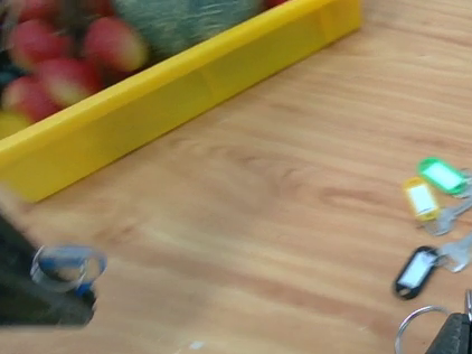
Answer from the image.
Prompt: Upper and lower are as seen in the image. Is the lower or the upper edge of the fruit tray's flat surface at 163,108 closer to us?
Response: upper

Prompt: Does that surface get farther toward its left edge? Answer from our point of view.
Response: no

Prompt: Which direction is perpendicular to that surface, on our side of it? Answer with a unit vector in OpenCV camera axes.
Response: (0.51, 0.63, -0.59)

